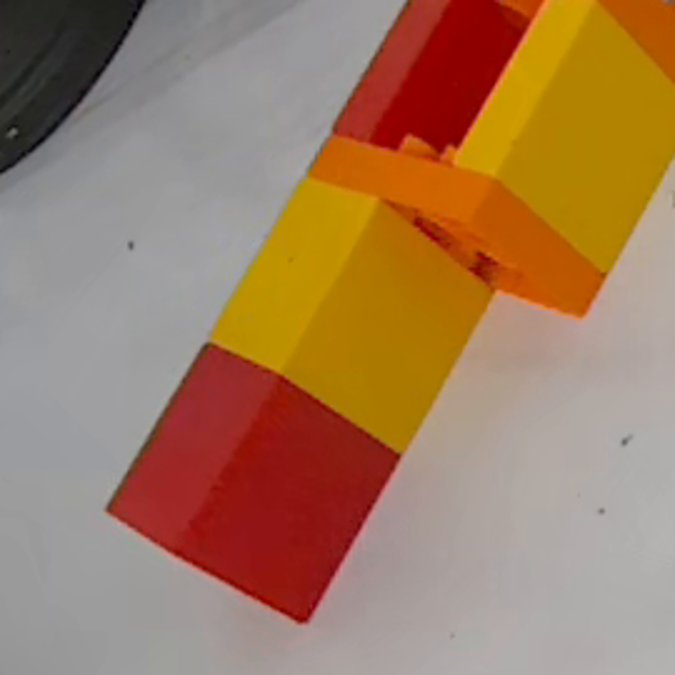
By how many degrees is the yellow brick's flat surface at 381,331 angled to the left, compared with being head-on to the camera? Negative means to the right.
-27
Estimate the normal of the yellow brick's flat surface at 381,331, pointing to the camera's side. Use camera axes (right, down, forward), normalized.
(0.43, 0.16, -0.89)
